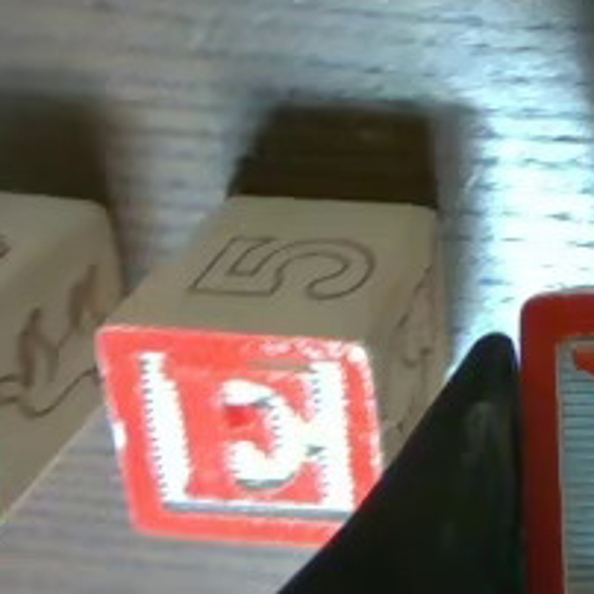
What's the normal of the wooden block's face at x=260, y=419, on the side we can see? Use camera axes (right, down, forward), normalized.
(-0.34, 0.52, -0.79)
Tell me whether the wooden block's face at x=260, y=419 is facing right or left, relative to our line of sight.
left
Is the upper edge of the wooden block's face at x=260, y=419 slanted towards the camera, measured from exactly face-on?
yes
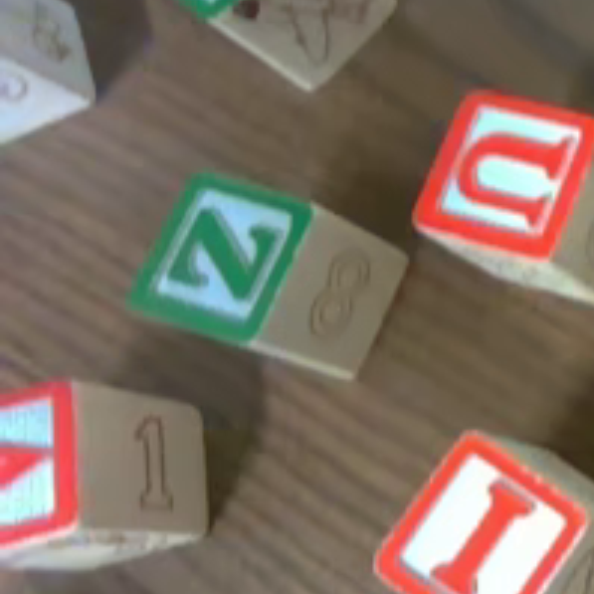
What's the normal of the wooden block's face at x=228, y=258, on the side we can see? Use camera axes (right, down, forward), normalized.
(-0.60, -0.29, -0.74)
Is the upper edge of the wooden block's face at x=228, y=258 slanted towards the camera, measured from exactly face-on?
no
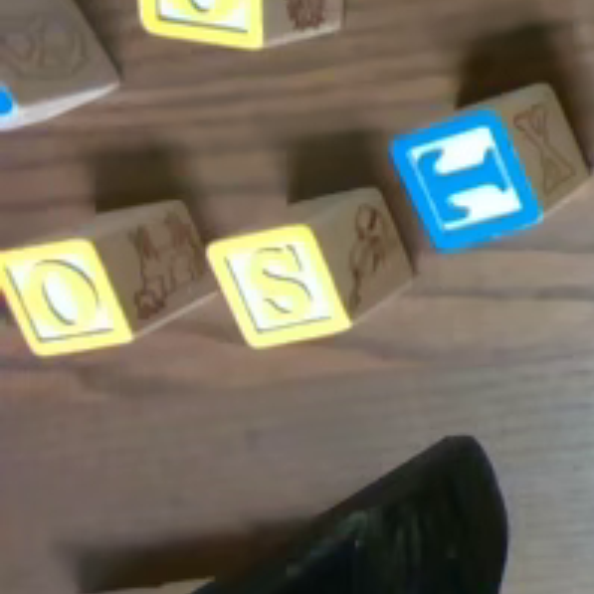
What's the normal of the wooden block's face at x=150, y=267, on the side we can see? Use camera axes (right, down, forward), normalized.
(0.75, -0.10, -0.66)
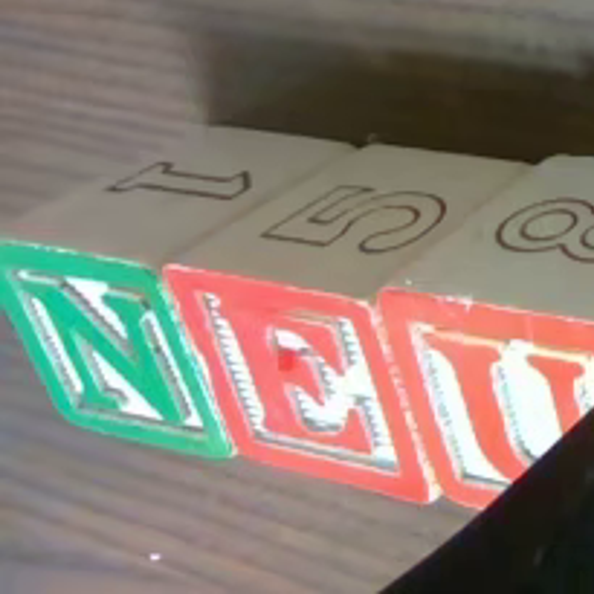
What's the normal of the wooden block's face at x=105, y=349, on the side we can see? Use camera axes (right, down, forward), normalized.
(-0.66, 0.53, -0.53)
